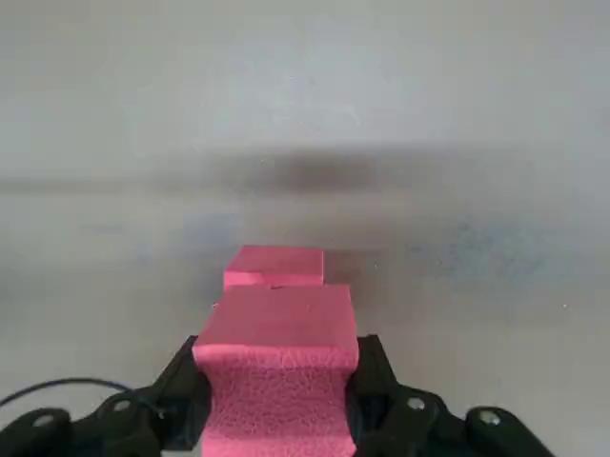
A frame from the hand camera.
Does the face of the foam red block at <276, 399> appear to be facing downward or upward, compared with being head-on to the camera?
down
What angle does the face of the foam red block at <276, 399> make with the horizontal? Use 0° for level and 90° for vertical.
2°
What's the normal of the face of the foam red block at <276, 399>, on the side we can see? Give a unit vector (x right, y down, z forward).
(-0.04, 0.27, -0.96)
